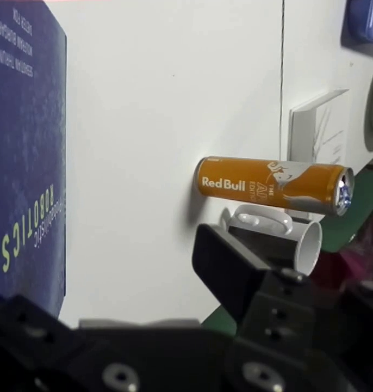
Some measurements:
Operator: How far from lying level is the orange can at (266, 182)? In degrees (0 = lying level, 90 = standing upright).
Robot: 88 degrees
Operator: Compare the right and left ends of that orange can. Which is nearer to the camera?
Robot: right
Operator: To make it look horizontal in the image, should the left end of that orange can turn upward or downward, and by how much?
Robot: turn it down by 8 degrees
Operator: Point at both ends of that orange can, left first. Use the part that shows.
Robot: (195, 172) and (352, 195)
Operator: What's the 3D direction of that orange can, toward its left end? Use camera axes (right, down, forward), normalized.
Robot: (-0.85, -0.19, 0.49)
